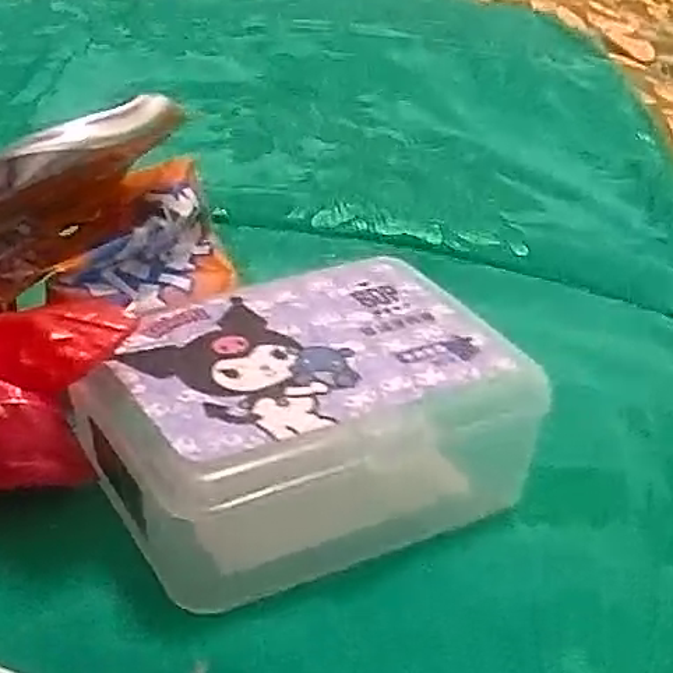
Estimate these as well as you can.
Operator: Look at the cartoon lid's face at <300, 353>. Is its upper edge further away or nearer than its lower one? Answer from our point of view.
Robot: further away
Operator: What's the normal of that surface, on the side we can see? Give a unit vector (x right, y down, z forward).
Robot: [0.06, -0.85, -0.52]
